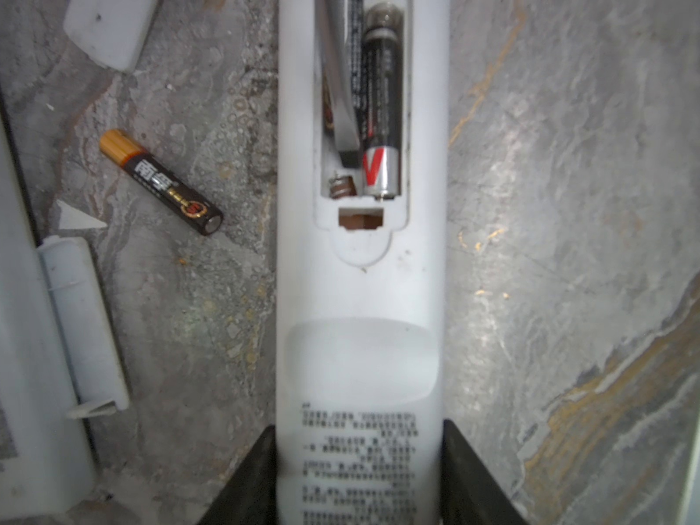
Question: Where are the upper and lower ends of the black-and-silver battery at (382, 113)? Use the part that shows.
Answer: (383, 3) and (381, 199)

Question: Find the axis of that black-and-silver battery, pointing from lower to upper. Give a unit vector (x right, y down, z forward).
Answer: (0.01, -1.00, 0.01)

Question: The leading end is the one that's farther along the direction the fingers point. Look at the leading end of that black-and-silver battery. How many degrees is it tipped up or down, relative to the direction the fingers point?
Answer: 64 deg up

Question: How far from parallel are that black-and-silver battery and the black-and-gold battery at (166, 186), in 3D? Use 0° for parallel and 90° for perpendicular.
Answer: 53 deg

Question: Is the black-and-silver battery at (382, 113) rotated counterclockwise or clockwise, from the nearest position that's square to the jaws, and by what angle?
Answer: 1 deg clockwise

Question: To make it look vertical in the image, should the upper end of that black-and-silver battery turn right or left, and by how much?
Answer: turn it 1 deg left

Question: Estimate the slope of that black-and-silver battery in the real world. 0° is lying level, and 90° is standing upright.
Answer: 4 deg

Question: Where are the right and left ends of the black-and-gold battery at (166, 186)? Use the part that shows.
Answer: (217, 228) and (103, 135)

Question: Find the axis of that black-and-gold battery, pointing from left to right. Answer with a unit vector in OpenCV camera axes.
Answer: (0.79, 0.61, -0.04)

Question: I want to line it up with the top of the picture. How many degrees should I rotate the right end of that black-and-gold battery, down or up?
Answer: turn it 39 deg up

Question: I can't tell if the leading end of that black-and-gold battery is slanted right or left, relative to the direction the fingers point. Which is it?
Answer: left

